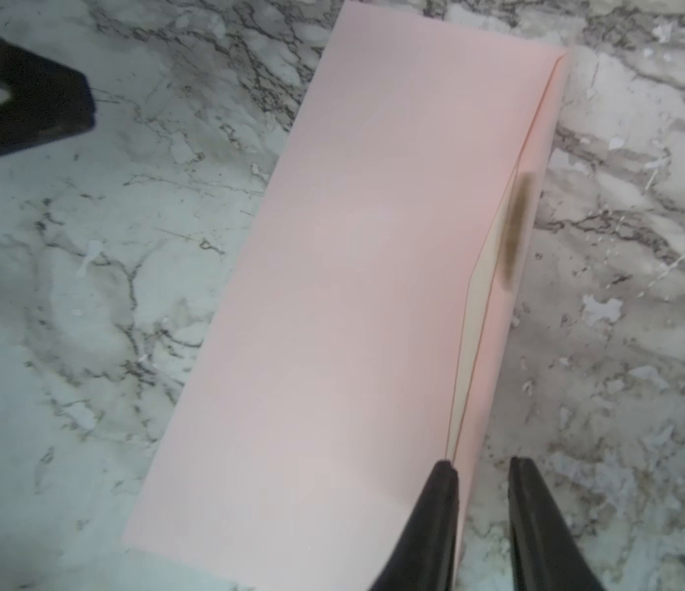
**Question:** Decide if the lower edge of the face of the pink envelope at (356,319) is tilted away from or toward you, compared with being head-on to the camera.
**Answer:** toward me

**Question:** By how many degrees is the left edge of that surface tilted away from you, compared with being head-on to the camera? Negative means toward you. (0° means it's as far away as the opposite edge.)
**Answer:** 20

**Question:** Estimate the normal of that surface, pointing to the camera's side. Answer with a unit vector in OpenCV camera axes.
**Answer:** [-0.38, -0.22, -0.90]

